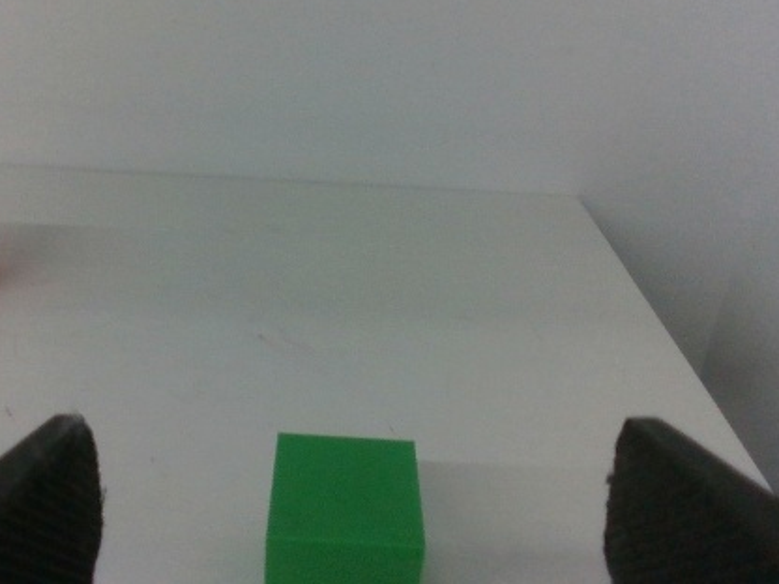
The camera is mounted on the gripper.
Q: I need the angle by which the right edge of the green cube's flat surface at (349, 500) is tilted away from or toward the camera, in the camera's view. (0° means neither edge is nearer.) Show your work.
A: Normal (right, down, forward): x=0.10, y=-0.85, z=-0.52
Result: Away from the camera by 6°
